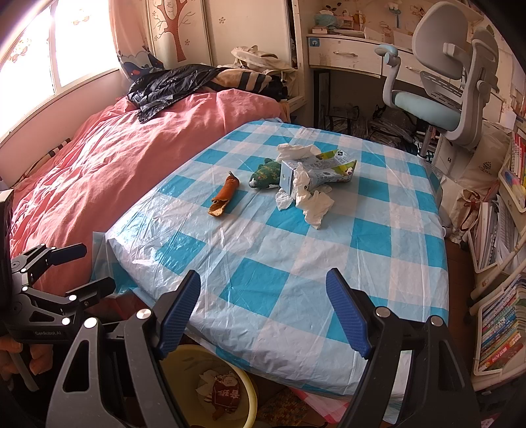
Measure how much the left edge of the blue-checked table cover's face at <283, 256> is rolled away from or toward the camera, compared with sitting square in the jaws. 5° away
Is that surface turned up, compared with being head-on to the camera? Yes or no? yes
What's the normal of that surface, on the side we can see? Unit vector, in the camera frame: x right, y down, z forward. (-0.08, -0.73, -0.68)
